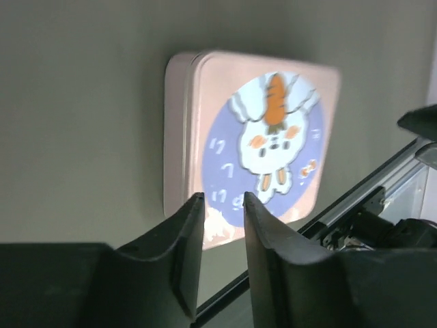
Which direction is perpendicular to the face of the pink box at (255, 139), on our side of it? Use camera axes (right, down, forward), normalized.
x=0.53, y=0.32, z=-0.79
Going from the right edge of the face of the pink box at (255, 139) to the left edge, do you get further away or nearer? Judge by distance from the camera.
nearer
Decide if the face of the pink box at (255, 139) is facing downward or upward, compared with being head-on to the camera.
down
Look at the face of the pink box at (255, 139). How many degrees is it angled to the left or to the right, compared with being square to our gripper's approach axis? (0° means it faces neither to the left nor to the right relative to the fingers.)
37° right
